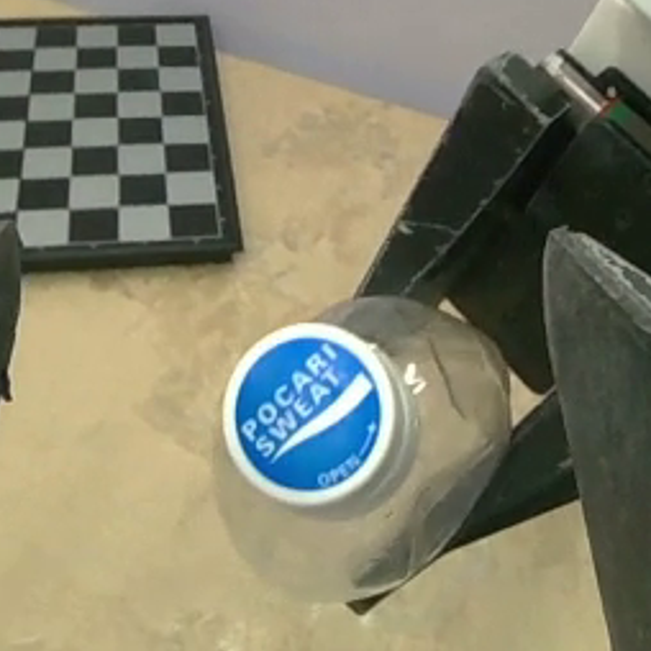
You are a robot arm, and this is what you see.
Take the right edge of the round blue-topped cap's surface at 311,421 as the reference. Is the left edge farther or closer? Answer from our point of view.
farther
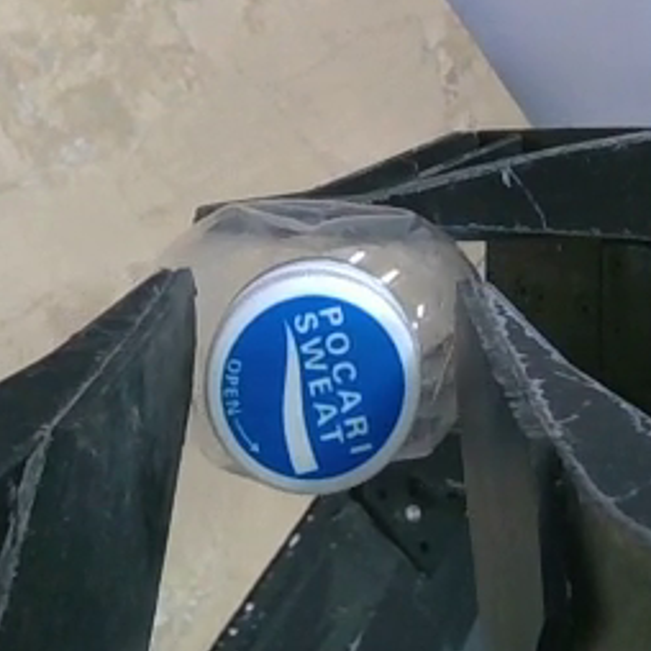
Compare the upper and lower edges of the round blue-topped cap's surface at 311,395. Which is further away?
lower
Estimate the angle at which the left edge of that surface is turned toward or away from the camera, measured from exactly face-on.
0°
